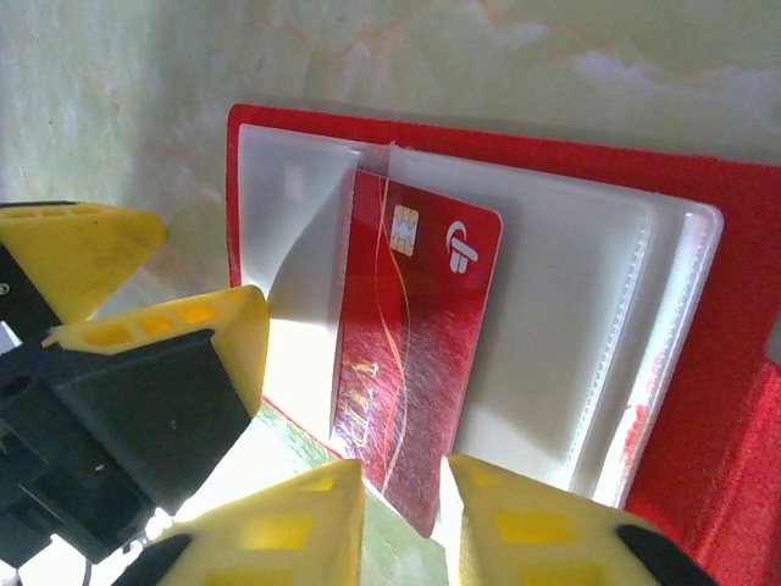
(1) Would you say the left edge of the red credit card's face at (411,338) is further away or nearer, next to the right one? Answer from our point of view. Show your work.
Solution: Normal (right, down, forward): [-0.67, 0.14, -0.73]
Result: further away
